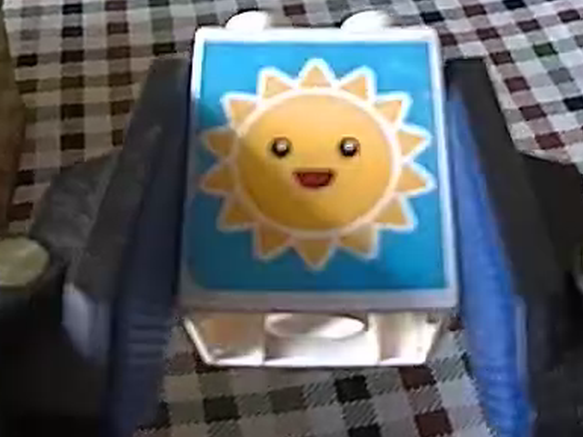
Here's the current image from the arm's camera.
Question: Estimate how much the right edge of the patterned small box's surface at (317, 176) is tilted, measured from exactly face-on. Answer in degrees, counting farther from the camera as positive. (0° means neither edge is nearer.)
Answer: 0

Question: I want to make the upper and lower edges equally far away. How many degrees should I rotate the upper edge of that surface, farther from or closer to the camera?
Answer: turn it closer to the camera by 19°

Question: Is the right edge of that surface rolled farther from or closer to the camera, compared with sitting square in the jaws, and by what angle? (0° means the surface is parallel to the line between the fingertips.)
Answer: closer to the camera by 1°

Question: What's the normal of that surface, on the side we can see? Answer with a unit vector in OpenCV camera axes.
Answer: [-0.03, -0.28, -0.96]

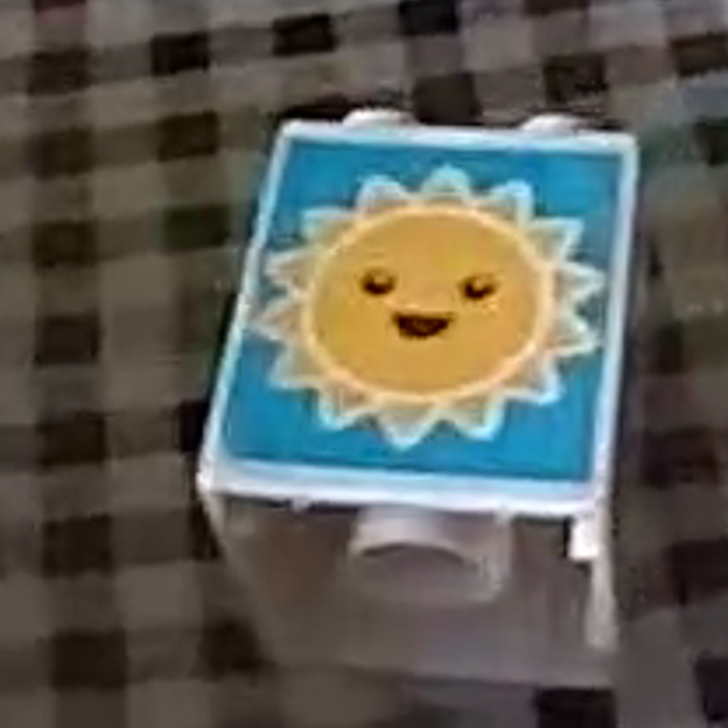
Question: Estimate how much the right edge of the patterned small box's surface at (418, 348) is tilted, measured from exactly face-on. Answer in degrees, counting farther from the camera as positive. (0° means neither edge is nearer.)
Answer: -8

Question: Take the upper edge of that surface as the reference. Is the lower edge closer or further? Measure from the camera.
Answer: closer

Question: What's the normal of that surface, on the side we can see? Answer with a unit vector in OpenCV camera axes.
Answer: [-0.13, -0.57, -0.81]

